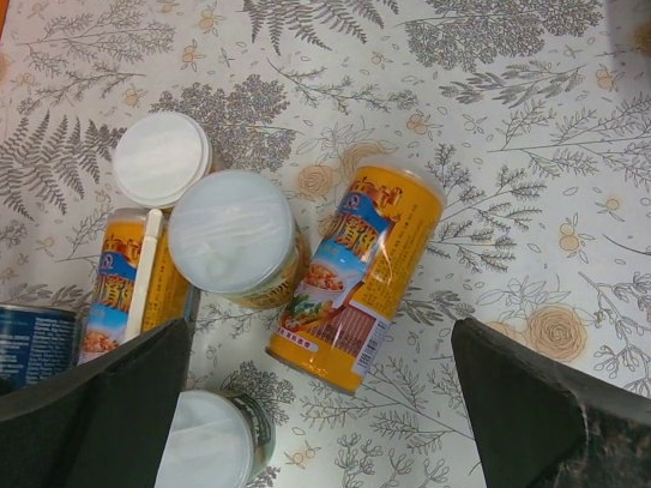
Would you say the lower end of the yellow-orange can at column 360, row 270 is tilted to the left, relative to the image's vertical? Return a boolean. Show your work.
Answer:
Ends: lower column 311, row 376; upper column 409, row 163
Result: True
